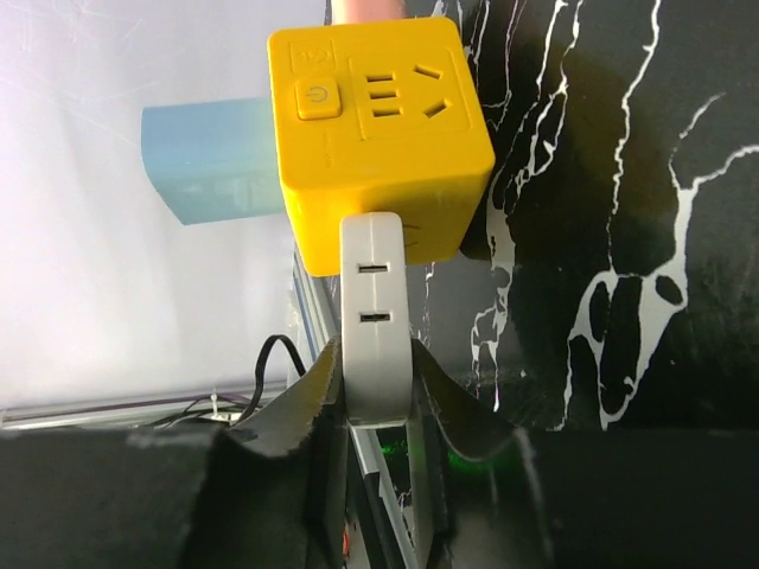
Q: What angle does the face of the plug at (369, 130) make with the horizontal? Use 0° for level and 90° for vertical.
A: 73°
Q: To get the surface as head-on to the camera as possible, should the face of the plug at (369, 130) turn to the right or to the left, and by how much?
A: turn it 2° right
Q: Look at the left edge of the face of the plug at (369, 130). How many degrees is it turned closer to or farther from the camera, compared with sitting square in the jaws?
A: 0°
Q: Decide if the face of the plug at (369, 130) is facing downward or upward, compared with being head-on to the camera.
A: up
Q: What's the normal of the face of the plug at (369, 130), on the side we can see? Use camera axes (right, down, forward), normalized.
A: x=-0.01, y=-0.34, z=-0.94
